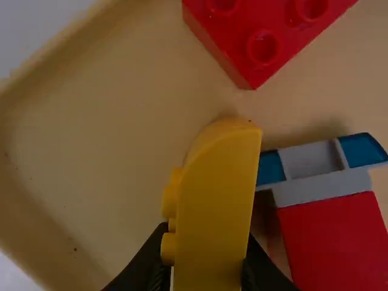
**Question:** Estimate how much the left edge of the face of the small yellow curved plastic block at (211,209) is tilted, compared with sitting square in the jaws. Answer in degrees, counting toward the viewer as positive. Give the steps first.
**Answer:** Normal (right, down, forward): [-0.05, 0.11, -0.99]
Line between the fingertips: [1.00, -0.01, -0.03]
Result: -2

